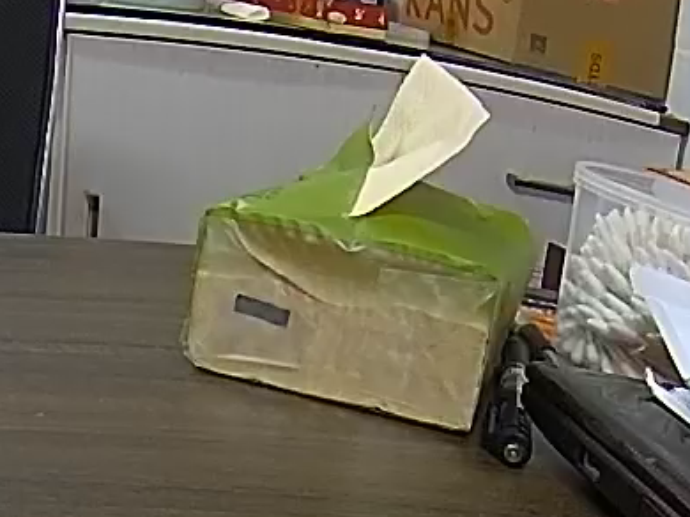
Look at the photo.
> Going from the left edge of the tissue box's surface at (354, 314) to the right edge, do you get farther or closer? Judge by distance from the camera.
Closer
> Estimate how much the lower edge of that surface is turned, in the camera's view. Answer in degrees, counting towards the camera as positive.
-5
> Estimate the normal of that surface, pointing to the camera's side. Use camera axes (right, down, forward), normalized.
[-0.16, 0.04, -0.99]
